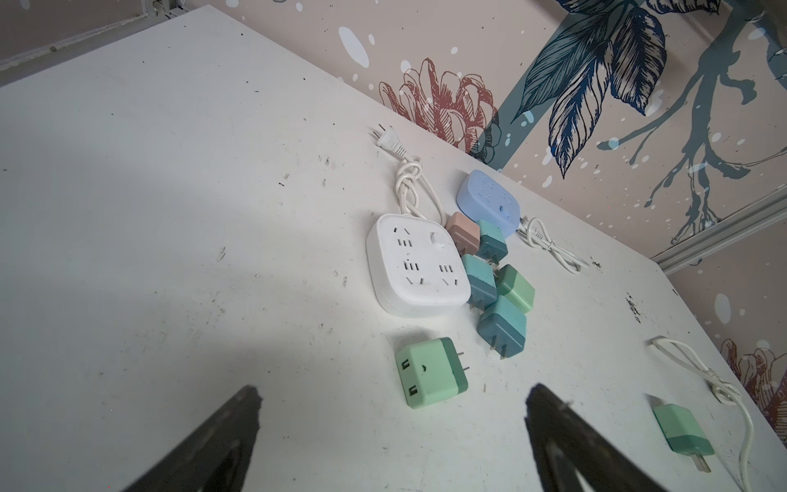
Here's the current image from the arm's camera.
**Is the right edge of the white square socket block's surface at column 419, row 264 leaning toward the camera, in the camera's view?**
No.

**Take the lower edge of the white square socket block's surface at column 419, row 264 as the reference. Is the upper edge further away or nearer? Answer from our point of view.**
Further away.

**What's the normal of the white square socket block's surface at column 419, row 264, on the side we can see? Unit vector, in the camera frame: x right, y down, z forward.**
[0.47, -0.57, -0.68]

